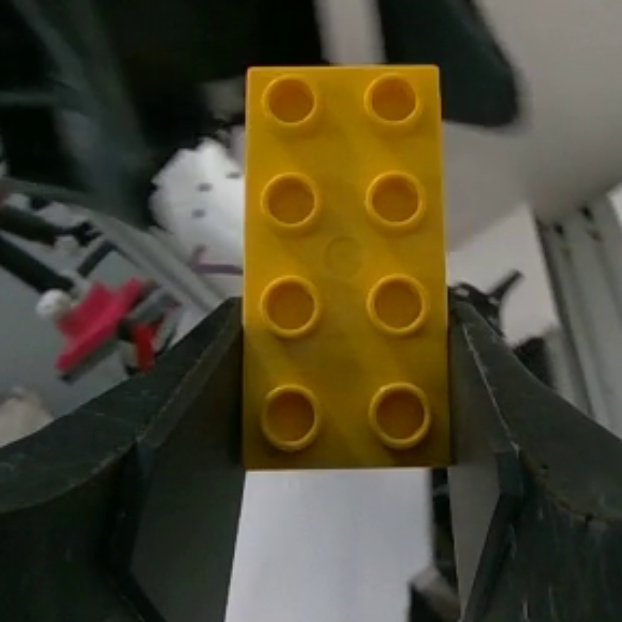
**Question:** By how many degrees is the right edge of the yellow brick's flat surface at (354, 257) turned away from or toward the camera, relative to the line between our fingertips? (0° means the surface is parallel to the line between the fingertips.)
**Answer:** Away by 3 degrees.

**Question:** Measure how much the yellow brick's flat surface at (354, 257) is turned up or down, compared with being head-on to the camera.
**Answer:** Up by 12 degrees.

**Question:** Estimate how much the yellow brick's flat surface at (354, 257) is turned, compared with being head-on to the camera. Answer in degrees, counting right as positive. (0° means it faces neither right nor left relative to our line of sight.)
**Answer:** 0

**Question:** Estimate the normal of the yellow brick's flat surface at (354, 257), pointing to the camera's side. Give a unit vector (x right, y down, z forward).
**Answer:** [-0.04, -0.15, -0.99]

